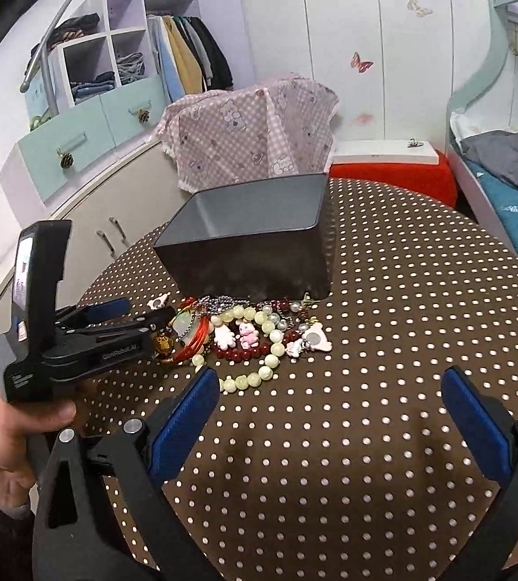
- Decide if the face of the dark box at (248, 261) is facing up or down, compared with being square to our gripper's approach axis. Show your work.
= Normal (right, down, forward): x=-0.22, y=0.72, z=-0.66
Fingers: x=0.24, y=-0.25, z=0.94
Result: Down
